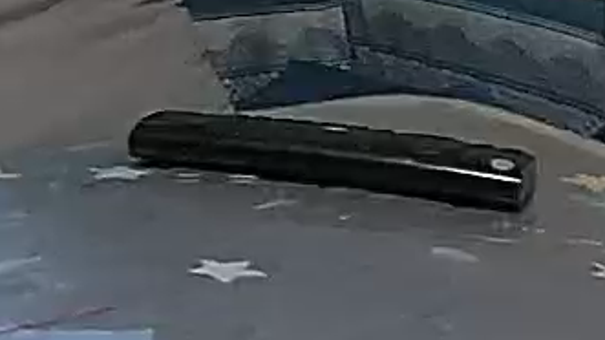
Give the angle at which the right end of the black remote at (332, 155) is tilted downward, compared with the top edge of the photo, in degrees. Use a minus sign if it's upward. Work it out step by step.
Ends: right (533, 185); left (130, 134)
Result: 7
